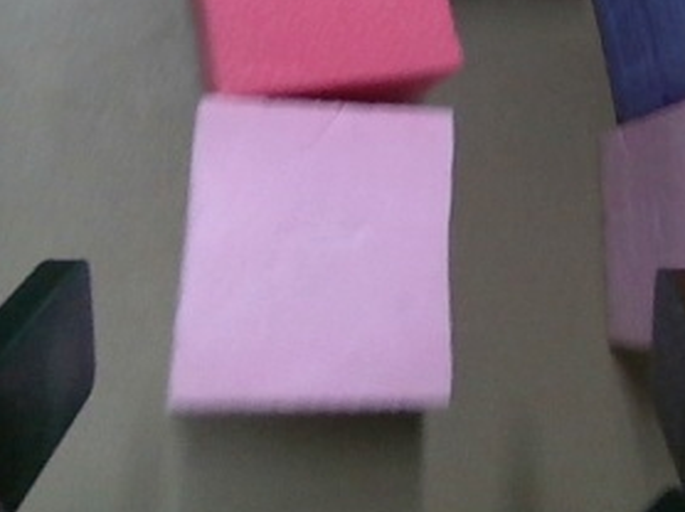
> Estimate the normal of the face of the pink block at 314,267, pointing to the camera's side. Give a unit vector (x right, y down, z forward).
[0.15, -0.03, -0.99]
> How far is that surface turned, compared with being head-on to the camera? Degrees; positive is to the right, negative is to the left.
7
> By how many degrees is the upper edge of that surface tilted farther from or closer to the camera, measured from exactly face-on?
1° farther from the camera
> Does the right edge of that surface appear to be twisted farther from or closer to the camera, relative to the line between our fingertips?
farther from the camera
